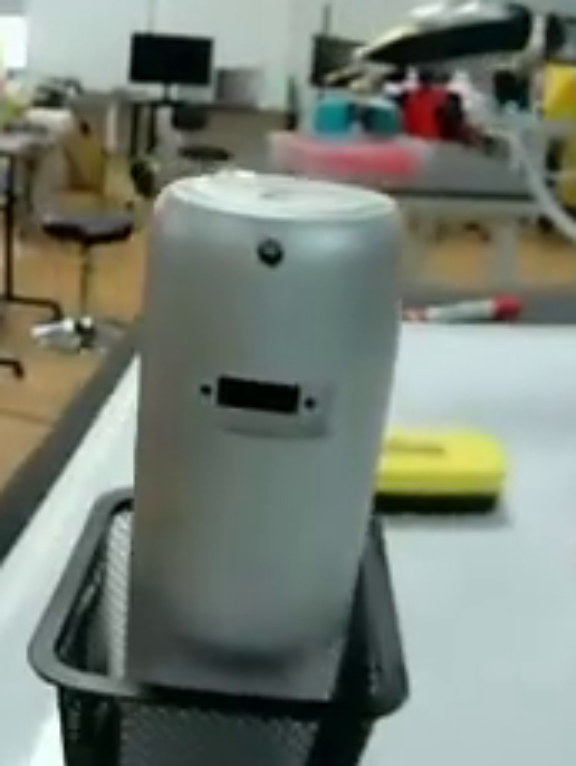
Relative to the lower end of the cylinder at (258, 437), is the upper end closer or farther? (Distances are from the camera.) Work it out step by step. Ends: upper (278, 176); lower (229, 692)
Axis, lower to upper (right, down, forward): x=0.08, y=-0.92, z=-0.38
Result: closer
